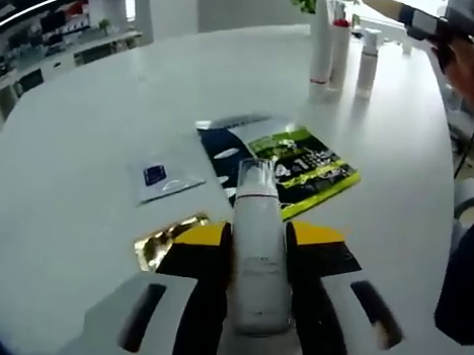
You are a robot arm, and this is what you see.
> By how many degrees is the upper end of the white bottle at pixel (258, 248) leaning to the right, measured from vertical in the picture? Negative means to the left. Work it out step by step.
Ends: upper (256, 159); lower (260, 335)
Result: -2
